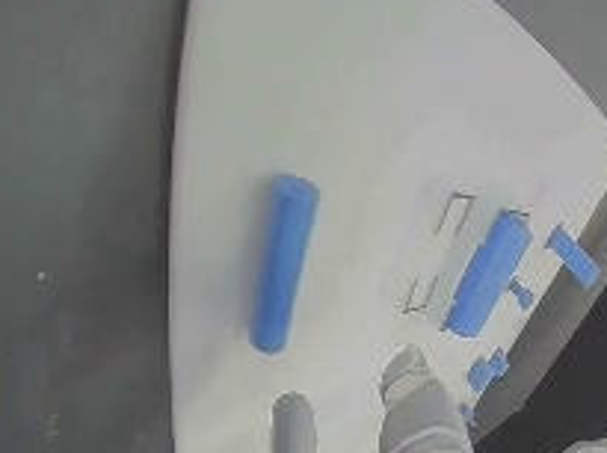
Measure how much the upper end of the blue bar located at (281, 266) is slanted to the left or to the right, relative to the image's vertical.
Right by 11°.

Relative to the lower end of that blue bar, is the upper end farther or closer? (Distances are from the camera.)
Closer.

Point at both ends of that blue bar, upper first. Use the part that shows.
(299, 178) and (265, 353)

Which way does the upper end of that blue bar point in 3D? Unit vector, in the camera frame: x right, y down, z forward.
[0.24, -0.88, -0.41]

